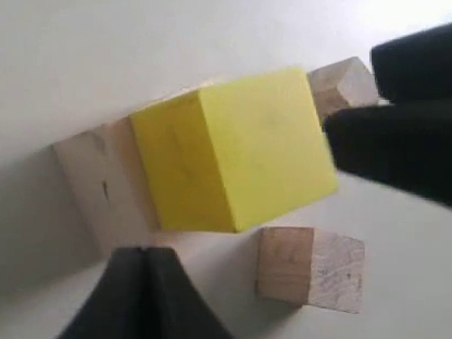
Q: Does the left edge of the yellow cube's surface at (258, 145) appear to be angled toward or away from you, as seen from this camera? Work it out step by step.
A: Normal (right, down, forward): [0.59, -0.10, -0.80]
Result: toward
